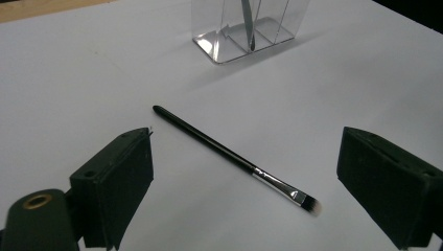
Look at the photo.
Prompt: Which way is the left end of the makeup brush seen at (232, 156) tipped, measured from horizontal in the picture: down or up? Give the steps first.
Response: Ends: left (153, 107); right (320, 211)
Result: up

